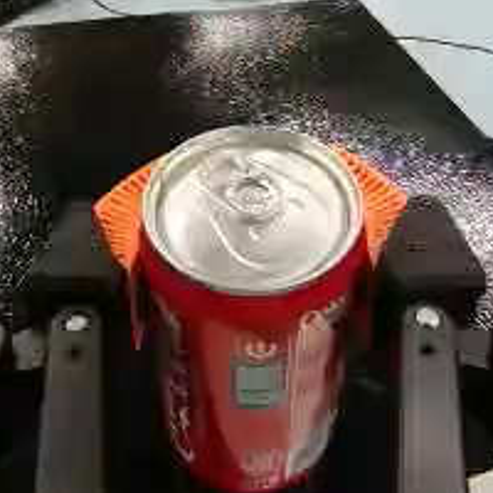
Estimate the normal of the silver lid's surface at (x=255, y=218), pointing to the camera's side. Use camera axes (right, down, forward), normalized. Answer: (0.06, -0.58, -0.81)
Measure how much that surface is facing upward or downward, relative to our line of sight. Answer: 38 degrees up
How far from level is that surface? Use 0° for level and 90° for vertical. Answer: 4 degrees
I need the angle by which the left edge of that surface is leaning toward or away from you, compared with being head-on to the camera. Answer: 5 degrees toward
